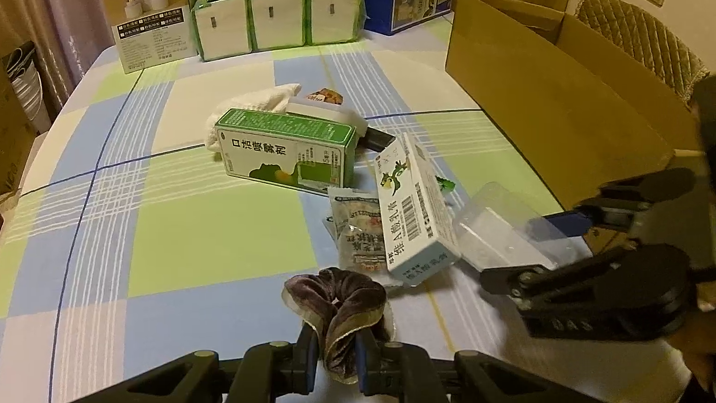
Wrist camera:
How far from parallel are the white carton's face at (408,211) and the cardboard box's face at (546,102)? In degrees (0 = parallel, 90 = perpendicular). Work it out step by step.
Normal (right, down, forward): [-0.72, -0.51, -0.47]
Other normal: [-0.96, 0.20, -0.20]
Result: 47 deg
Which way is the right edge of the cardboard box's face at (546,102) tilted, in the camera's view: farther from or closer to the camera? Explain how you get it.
Normal (right, down, forward): [-0.96, 0.20, -0.20]
Result: closer
